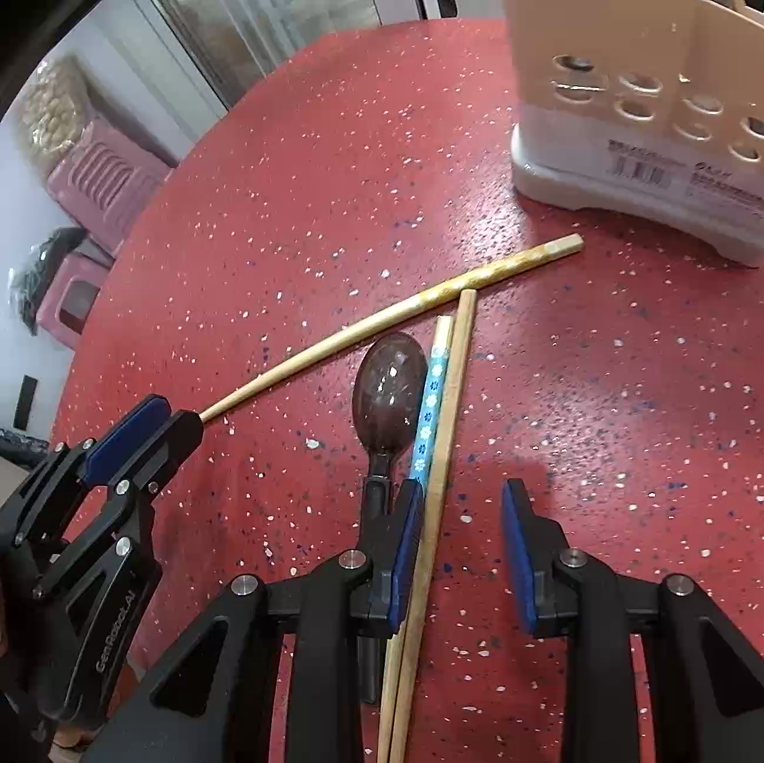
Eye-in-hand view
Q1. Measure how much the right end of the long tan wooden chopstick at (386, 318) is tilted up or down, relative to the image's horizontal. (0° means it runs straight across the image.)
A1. 25° up

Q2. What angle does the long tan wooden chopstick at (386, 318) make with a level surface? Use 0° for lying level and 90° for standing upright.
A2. 0°

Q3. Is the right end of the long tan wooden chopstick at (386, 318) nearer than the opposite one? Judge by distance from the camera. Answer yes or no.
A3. Yes

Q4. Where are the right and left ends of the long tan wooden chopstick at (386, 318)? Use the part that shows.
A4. (582, 240) and (201, 419)

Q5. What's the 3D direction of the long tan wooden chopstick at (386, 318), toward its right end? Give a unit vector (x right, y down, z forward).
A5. [0.89, -0.40, -0.22]

